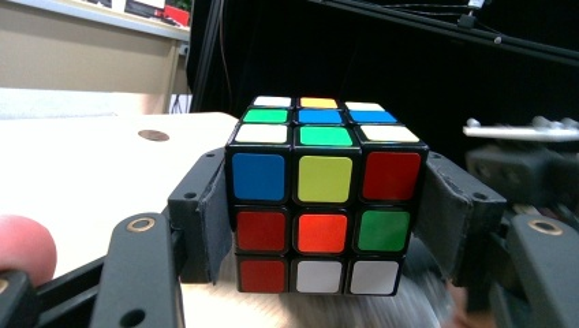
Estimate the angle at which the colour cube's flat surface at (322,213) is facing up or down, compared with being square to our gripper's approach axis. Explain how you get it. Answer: Normal (right, down, forward): x=-0.01, y=0.36, z=-0.93
Fingers: x=0.00, y=-0.32, z=0.95
Result: Down by 3°.
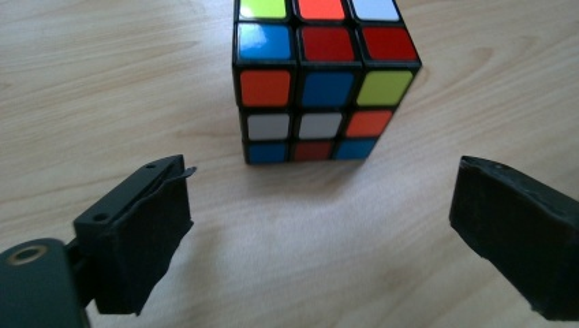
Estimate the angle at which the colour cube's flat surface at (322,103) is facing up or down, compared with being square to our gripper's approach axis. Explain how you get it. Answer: Normal (right, down, forward): x=0.09, y=0.86, z=-0.50
Fingers: x=0.00, y=-0.32, z=0.95
Result: Down by 42°.
